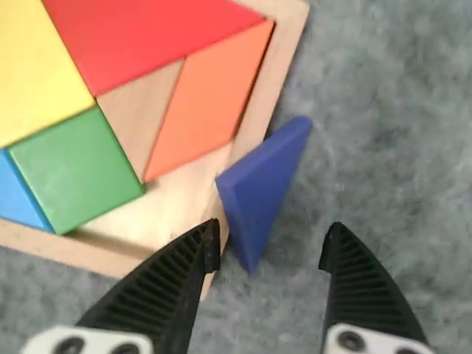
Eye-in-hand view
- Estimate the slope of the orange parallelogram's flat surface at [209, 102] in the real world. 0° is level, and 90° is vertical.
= 3 deg
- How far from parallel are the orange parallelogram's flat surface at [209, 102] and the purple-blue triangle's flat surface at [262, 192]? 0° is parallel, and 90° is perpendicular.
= 38 deg
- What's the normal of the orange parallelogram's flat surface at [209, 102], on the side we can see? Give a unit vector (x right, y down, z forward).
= (0.07, 0.12, -0.99)
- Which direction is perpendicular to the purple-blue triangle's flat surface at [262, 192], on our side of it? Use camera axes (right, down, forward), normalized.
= (0.63, 0.31, -0.71)
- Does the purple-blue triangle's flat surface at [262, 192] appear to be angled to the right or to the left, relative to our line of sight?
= right
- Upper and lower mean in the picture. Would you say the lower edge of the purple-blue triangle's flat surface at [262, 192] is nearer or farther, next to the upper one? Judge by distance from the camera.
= farther
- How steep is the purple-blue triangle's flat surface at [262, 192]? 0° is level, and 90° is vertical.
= 36 deg
